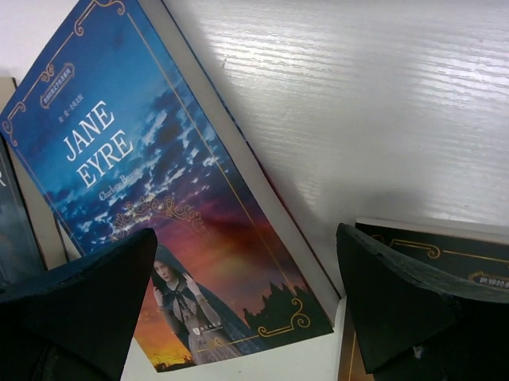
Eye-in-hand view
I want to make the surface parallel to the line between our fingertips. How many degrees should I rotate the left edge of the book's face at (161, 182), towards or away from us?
Turn it towards us by 22°

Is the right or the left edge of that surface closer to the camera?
Right

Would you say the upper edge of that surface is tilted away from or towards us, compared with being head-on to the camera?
Towards

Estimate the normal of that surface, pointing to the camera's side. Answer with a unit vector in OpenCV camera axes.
x=-0.39, y=0.29, z=-0.88

